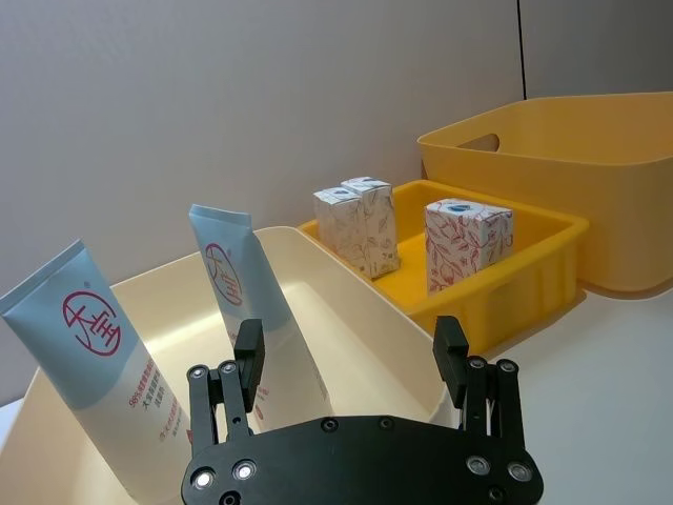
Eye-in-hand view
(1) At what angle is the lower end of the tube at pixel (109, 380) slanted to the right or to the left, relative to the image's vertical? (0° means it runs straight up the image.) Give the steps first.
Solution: Ends: lower (183, 500); upper (35, 258)
Result: 31° to the right
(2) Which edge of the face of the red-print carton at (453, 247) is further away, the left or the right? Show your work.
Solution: Normal (right, down, forward): [-0.84, 0.36, -0.41]
Result: the left edge
